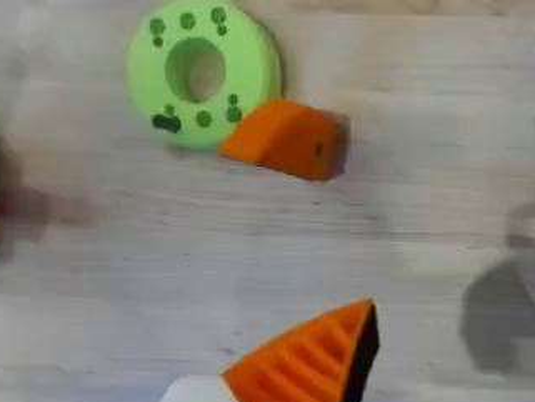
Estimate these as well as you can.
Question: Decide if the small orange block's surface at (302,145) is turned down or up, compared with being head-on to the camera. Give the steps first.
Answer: Normal (right, down, forward): (0.85, 0.21, -0.47)
Result: down

